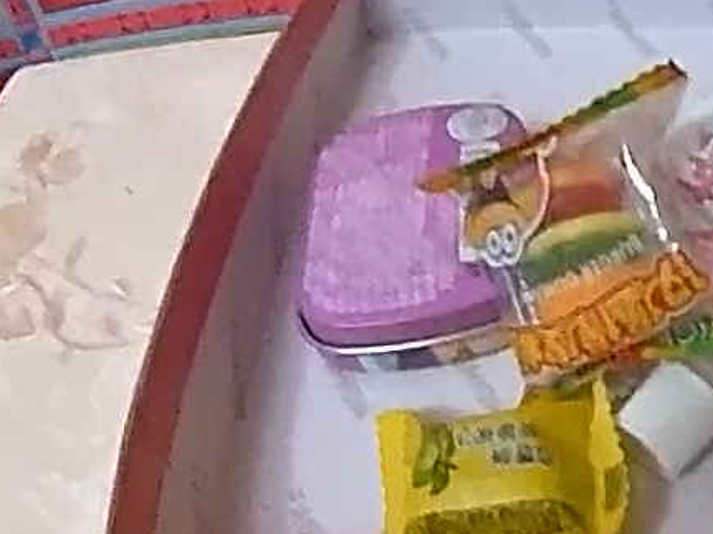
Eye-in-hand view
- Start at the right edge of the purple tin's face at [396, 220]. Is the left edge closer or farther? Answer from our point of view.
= farther
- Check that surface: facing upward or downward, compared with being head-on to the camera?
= up
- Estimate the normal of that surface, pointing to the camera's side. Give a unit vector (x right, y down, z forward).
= [-0.27, -0.64, -0.72]
